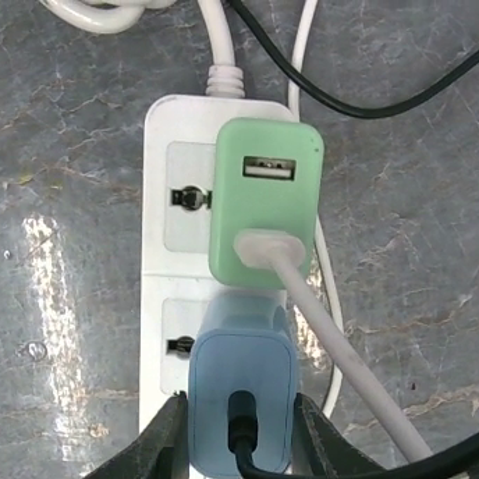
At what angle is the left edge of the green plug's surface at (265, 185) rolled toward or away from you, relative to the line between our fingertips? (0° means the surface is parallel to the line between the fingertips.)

Toward by 3°

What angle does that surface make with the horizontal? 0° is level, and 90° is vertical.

2°

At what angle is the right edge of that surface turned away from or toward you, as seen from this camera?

Away by 5°

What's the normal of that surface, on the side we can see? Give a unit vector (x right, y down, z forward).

x=0.04, y=0.05, z=-1.00

